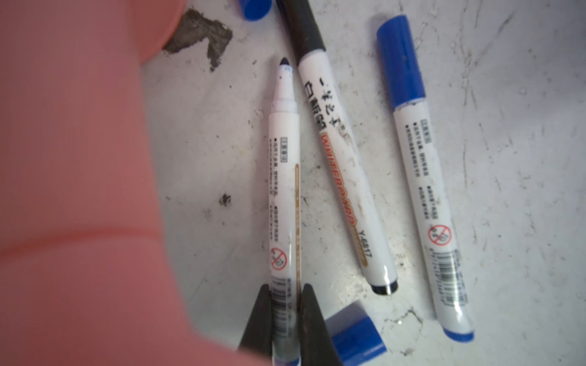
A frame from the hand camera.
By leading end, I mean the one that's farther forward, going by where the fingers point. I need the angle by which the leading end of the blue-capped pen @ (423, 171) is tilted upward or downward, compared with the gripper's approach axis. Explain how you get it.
Ends: upper (391, 18); lower (459, 342)
Axis, lower to upper (right, down, forward): [-0.24, -0.97, -0.05]
Fingers: [-0.04, -0.46, 0.89]
Result: 65 deg upward

